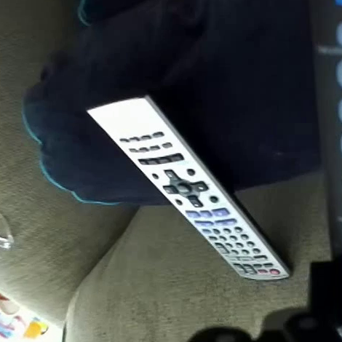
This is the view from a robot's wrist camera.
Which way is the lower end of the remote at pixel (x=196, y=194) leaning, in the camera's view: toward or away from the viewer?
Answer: Away from the viewer
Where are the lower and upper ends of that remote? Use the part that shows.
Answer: (x=278, y=285) and (x=107, y=95)
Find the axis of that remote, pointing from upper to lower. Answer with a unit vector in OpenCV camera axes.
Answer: [0.59, 0.67, 0.45]
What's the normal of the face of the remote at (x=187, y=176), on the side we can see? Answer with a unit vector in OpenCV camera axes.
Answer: [-0.39, 0.72, -0.57]
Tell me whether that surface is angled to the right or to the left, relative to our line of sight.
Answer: To the left
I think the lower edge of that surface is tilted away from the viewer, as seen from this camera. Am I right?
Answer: Yes
